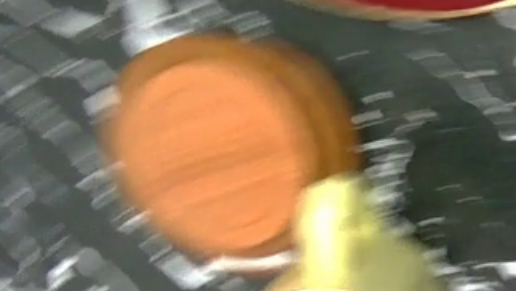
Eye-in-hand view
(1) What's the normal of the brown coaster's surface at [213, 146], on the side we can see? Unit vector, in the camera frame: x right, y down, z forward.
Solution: [-0.38, 0.25, -0.89]
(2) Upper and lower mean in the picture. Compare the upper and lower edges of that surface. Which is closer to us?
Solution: Upper
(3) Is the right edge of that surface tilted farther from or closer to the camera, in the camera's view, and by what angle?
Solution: 26° closer
